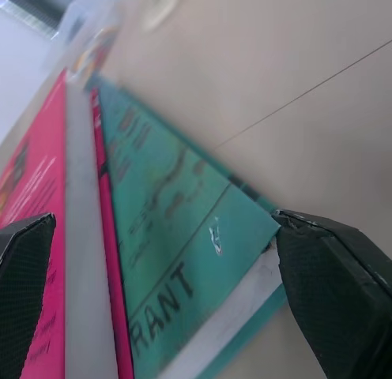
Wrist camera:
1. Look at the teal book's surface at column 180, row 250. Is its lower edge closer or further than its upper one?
Closer.
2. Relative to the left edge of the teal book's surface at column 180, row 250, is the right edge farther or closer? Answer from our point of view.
Closer.
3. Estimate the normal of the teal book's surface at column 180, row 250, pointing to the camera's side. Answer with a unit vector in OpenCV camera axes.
[-0.69, -0.38, -0.62]
